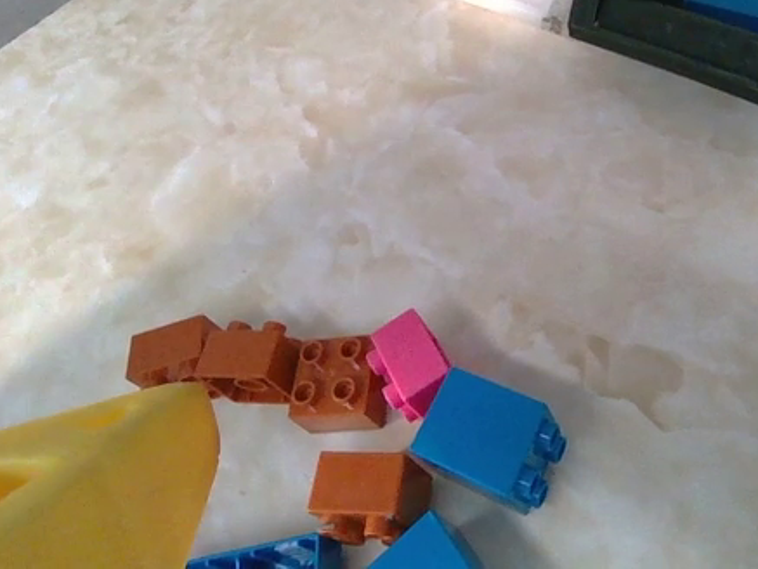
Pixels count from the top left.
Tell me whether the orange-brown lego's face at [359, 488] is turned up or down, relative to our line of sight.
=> Up
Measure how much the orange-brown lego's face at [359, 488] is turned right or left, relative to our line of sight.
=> 23° left
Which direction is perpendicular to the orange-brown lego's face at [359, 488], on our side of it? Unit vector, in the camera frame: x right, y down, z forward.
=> x=-0.35, y=-0.47, z=-0.81
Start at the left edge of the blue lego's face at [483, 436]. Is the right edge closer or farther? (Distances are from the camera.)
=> Closer
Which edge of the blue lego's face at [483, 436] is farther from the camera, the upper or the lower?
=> Upper
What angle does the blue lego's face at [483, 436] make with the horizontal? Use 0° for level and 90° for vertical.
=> 0°
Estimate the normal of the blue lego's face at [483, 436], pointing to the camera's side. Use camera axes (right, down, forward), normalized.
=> x=-0.36, y=-0.47, z=-0.81
